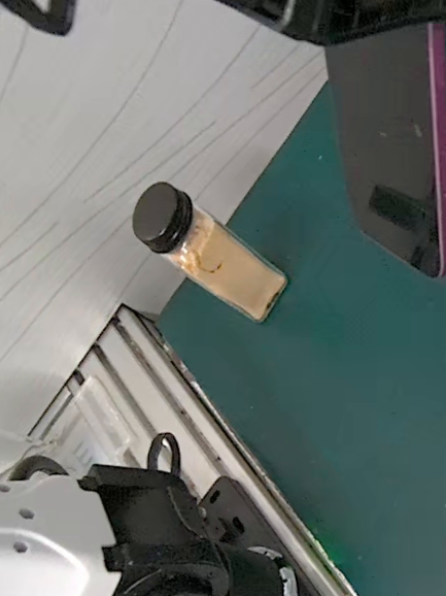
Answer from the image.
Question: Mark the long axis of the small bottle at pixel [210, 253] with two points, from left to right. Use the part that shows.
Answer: [140, 196] and [273, 305]

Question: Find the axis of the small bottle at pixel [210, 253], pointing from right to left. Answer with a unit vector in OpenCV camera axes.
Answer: x=-0.72, y=-0.50, z=-0.49

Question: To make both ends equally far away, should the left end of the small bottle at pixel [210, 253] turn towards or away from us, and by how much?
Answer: Turn it away from us by 27 degrees

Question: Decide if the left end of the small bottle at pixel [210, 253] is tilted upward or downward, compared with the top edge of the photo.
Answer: Upward

